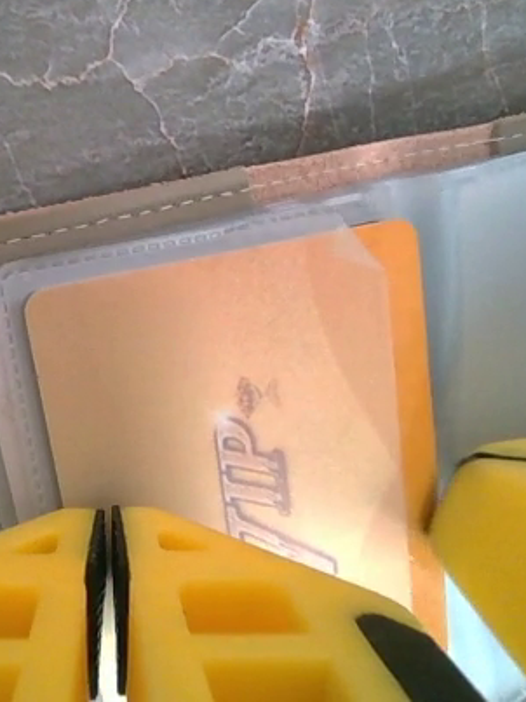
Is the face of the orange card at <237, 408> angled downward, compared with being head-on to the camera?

yes

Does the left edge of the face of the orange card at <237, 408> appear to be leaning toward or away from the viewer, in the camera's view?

toward the viewer

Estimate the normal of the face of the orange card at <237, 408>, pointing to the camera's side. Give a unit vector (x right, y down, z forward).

x=0.43, y=0.22, z=-0.88

